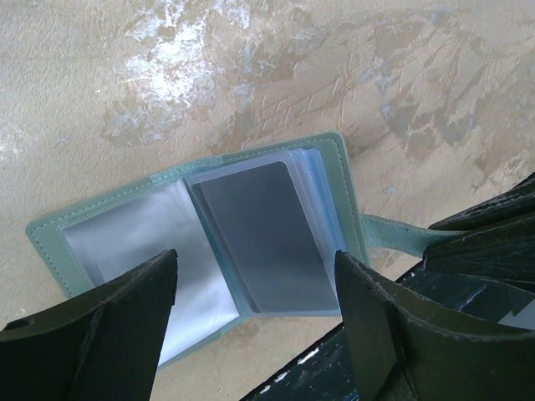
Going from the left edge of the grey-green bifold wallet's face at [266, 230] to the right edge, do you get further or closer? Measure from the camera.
closer
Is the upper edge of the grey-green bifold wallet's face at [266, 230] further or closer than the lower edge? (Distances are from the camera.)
closer
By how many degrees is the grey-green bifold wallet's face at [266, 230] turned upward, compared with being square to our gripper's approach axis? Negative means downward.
21
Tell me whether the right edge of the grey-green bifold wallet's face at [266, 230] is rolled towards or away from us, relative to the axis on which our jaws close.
towards
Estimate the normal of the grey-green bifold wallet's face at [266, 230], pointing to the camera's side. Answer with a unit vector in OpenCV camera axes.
(-0.32, 0.42, -0.85)
